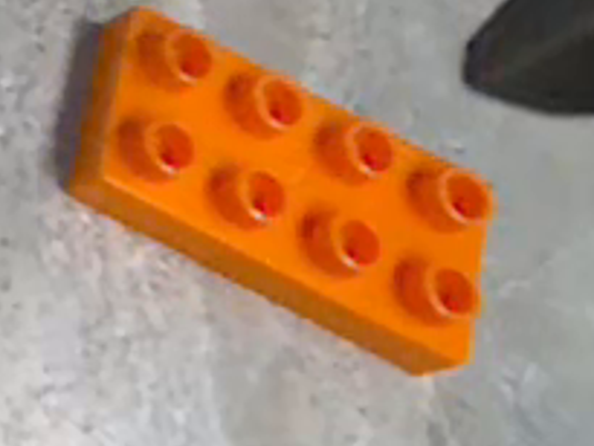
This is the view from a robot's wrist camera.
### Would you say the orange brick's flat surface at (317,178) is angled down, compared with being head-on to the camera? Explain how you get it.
Normal (right, down, forward): (0.61, -0.26, -0.75)
Result: no

